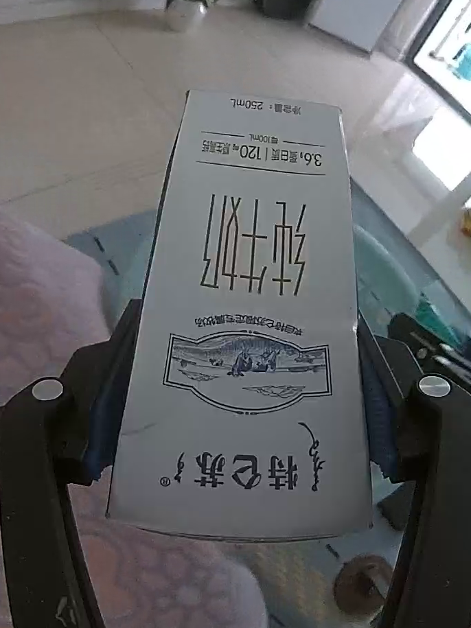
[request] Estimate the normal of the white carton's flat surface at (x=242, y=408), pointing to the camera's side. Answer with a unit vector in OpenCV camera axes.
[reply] (0.04, -0.43, -0.90)
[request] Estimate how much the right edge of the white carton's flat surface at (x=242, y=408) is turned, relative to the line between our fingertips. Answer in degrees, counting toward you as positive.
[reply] -2
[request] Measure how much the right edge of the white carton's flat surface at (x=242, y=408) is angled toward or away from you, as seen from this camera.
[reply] Away by 3 degrees.
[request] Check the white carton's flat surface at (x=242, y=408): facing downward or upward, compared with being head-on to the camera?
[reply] Up.
